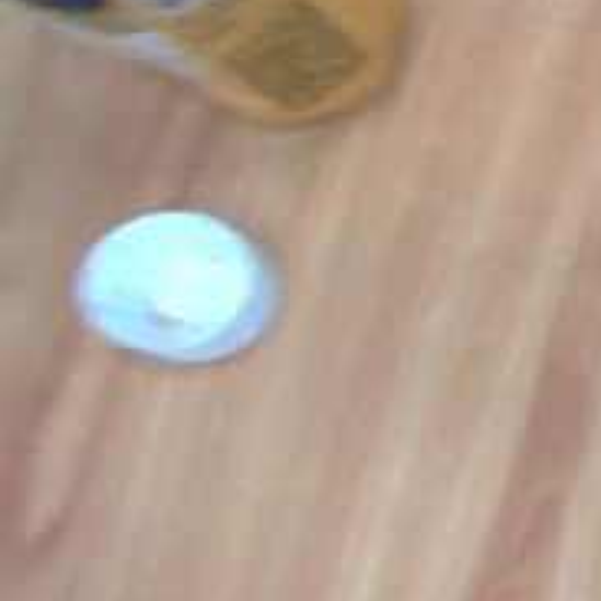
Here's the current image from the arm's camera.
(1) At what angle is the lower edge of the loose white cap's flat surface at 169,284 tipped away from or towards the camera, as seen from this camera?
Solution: Towards by 12°
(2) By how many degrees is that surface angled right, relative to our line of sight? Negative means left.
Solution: -29
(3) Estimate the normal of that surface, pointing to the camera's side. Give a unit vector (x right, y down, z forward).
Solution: x=-0.43, y=-0.18, z=-0.89
